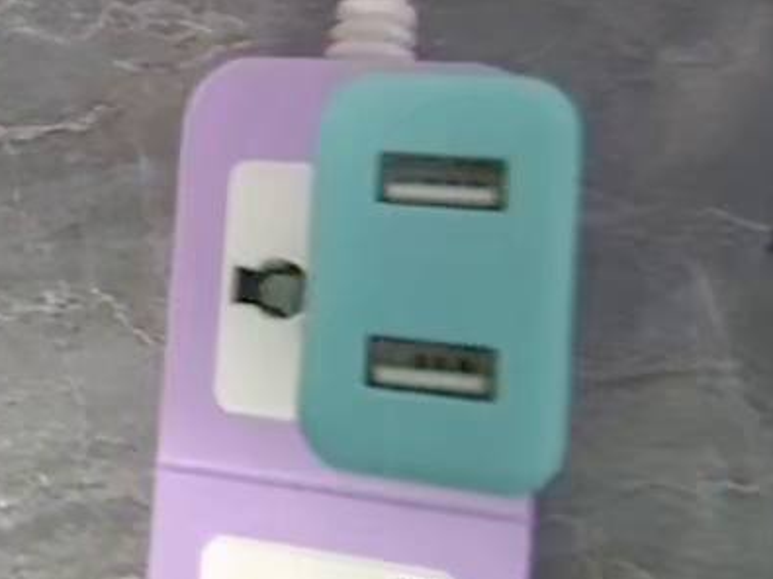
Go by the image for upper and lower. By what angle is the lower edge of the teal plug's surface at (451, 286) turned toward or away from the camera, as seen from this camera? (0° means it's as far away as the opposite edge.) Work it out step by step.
Normal (right, down, forward): x=-0.04, y=-0.06, z=-1.00
Result: toward by 4 degrees
